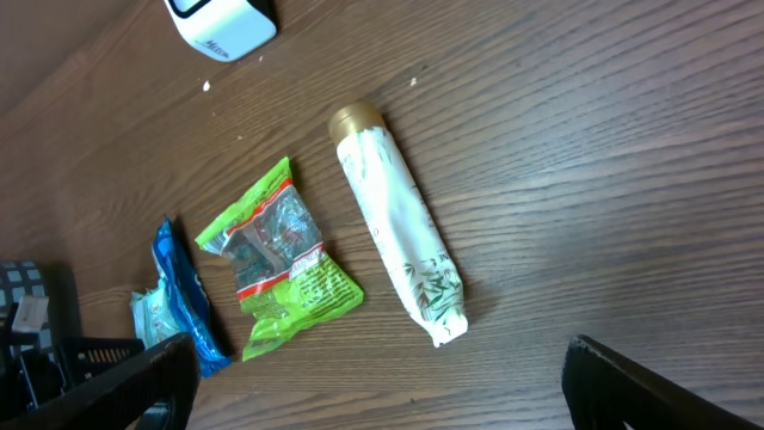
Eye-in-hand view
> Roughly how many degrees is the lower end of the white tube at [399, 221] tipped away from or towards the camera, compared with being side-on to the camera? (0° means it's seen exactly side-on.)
8 degrees towards the camera.
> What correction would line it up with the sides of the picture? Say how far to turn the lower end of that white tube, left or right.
Turn it 25 degrees left.
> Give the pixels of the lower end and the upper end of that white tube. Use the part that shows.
[453, 339] and [347, 106]
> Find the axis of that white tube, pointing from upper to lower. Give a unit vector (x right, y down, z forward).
(0.41, 0.90, -0.15)
